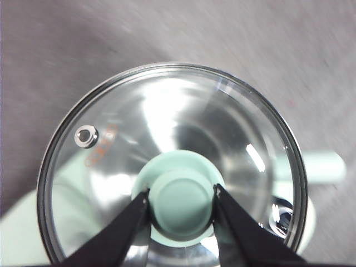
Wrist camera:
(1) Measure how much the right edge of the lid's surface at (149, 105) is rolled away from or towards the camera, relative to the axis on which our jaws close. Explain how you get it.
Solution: Normal (right, down, forward): x=0.08, y=-0.10, z=-0.99
Line between the fingertips: x=1.00, y=-0.01, z=-0.02
Result: 6 deg away
